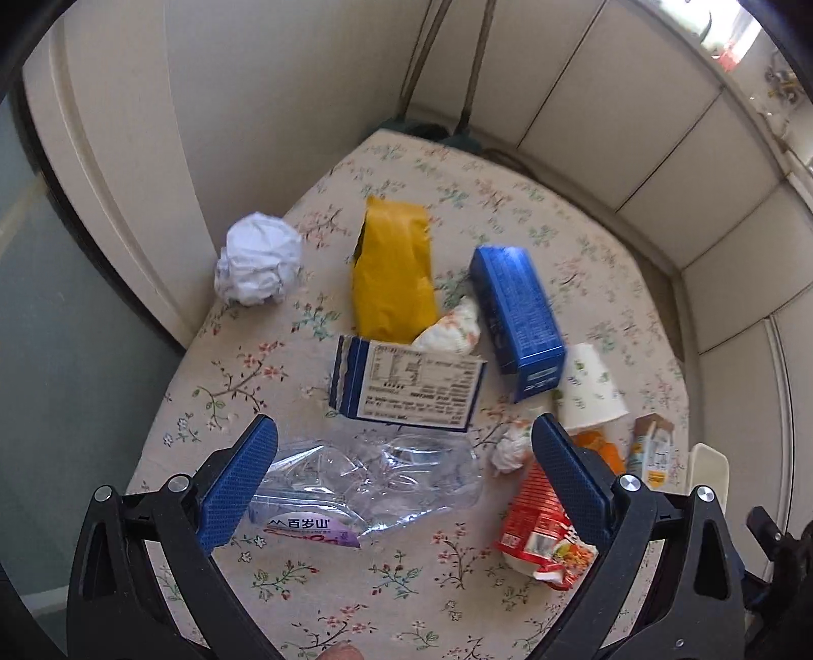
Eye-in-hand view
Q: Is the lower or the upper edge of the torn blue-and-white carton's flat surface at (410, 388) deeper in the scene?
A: Lower
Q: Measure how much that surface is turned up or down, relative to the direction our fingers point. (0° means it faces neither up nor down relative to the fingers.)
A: Up by 6°
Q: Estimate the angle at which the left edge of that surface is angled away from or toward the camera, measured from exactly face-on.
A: Toward by 10°
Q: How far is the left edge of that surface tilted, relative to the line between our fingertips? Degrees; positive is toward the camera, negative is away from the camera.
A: 8
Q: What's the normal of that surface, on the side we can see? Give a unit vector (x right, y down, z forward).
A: (0.15, 0.15, -0.98)
